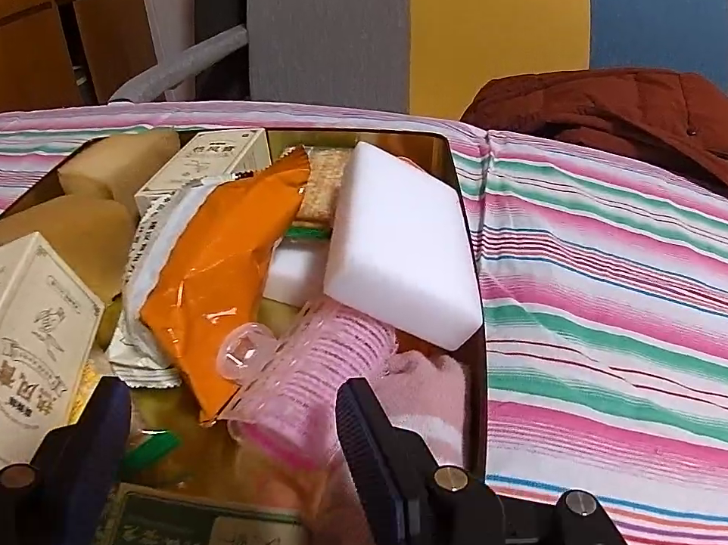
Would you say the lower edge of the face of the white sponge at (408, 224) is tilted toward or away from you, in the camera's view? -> Toward
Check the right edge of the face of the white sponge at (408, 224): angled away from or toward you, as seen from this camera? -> Away
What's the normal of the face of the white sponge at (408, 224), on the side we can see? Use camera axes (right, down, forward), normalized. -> x=0.48, y=-0.65, z=-0.59
